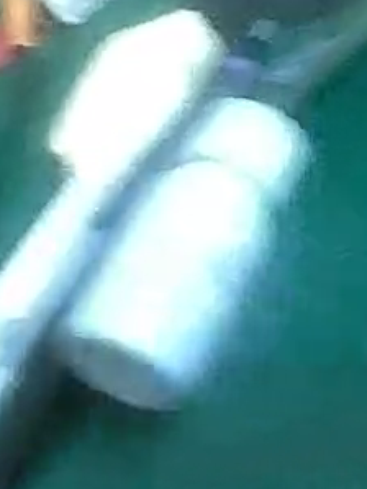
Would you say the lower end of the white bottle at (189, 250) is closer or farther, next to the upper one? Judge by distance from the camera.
closer
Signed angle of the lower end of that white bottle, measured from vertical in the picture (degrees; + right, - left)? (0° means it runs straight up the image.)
-27
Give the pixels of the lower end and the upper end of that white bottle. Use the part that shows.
(115, 400) and (268, 103)
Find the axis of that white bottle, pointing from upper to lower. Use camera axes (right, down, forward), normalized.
[-0.40, 0.77, -0.50]
